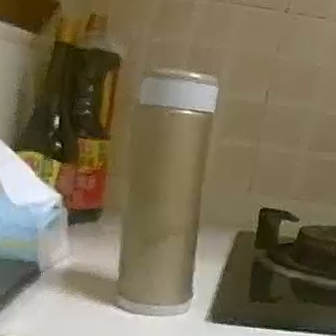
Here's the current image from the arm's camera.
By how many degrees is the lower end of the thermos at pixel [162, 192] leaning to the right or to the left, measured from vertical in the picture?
to the left by 7 degrees
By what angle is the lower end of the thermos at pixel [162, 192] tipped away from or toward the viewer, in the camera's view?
away from the viewer by 6 degrees
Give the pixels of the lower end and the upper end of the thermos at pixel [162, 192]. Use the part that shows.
[153, 314] and [181, 71]
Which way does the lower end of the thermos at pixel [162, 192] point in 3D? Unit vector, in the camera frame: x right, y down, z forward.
(-0.12, 0.99, 0.06)
